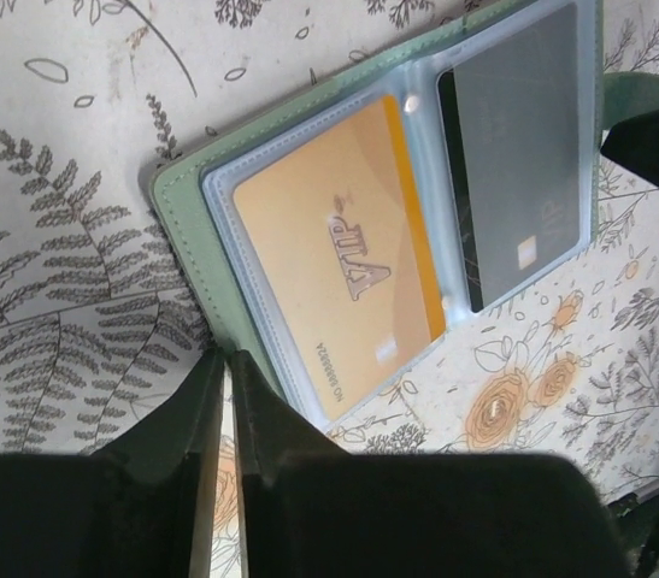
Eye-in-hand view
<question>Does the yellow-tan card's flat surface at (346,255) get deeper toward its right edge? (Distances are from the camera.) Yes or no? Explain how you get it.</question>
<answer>Normal (right, down, forward): (0.56, 0.28, -0.77)
Result: yes</answer>
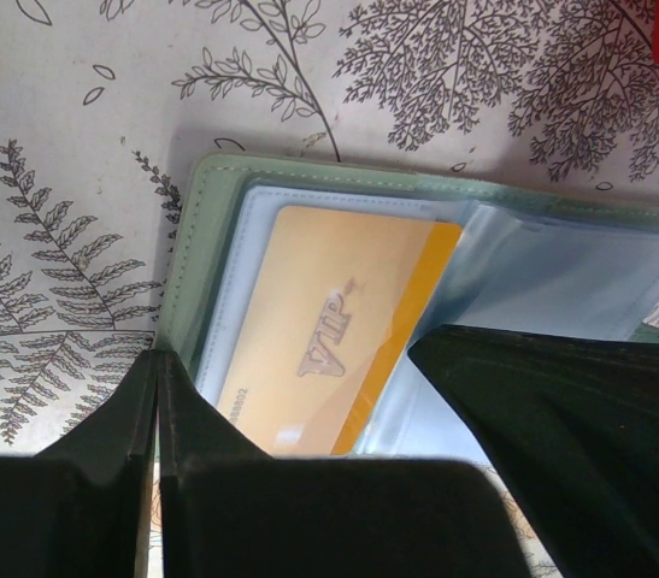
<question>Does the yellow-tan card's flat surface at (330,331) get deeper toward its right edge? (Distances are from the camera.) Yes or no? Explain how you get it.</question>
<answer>Normal (right, down, forward): (0.41, 0.48, -0.78)
Result: yes</answer>
